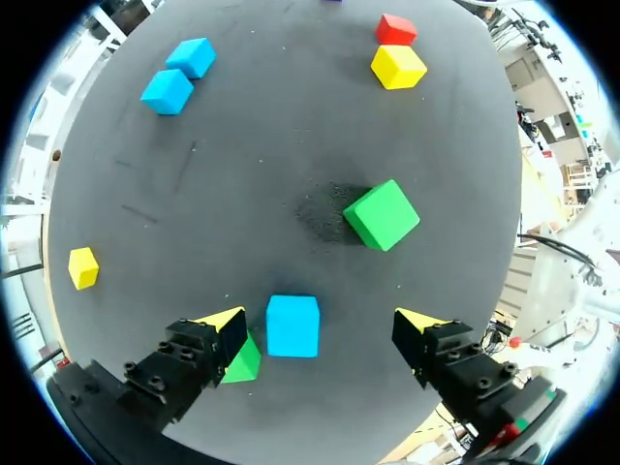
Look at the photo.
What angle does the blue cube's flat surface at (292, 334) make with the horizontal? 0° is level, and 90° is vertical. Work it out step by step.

Normal (right, down, forward): (0.04, -0.10, -0.99)
Up: (0.04, 0.03, -1.00)
Result: 8°

